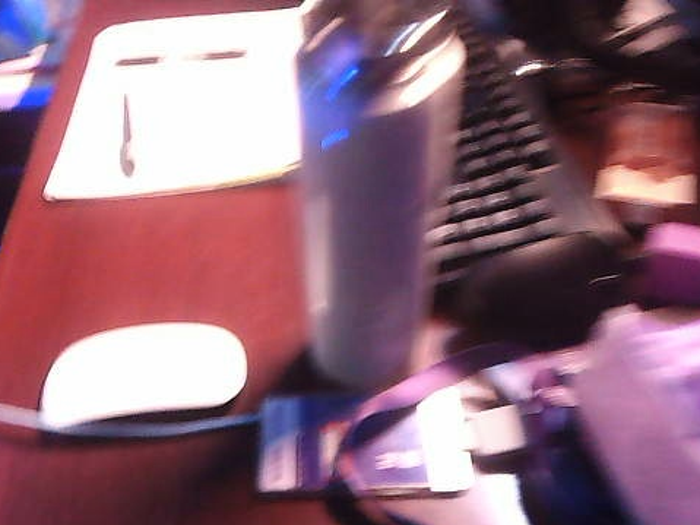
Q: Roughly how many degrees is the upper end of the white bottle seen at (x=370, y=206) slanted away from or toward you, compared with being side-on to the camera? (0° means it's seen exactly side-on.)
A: 38° toward.
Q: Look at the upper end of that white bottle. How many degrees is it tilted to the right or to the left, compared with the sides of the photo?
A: 3° right.
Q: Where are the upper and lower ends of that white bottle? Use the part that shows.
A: (x=381, y=0) and (x=360, y=387)
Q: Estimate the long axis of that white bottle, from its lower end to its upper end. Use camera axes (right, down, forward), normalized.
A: [0.02, -0.77, -0.64]
